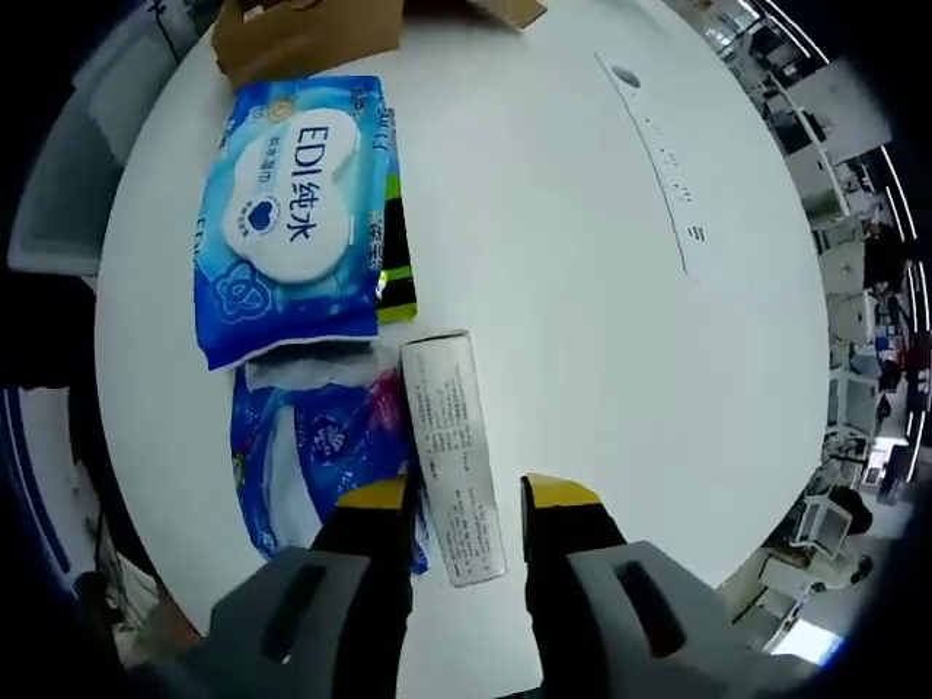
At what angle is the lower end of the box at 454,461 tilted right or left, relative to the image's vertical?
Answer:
right by 10°
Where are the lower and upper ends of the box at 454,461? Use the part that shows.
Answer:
479,583 and 433,336
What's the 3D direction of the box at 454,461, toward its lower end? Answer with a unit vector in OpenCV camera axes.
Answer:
[0.15, 0.99, 0.01]
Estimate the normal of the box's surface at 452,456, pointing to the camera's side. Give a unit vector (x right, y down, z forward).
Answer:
[0.16, -0.02, -0.99]
